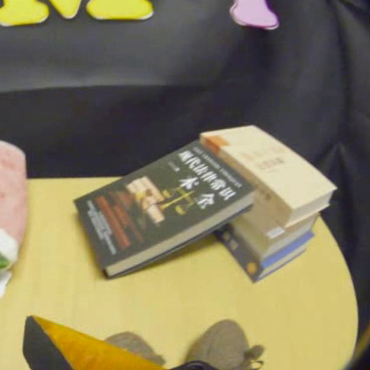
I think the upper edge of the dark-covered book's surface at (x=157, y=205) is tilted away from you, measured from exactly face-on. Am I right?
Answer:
Yes
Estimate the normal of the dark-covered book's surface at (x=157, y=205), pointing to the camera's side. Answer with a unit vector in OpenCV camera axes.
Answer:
x=-0.09, y=-0.69, z=-0.72
